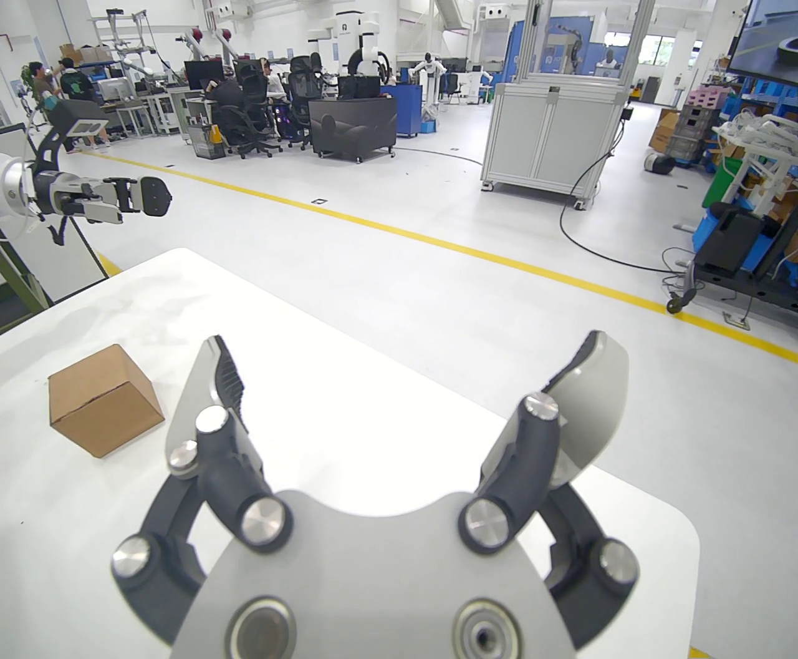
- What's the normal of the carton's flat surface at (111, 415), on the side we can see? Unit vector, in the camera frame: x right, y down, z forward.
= (0.74, 0.44, -0.51)
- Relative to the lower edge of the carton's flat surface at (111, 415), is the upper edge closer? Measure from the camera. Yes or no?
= yes
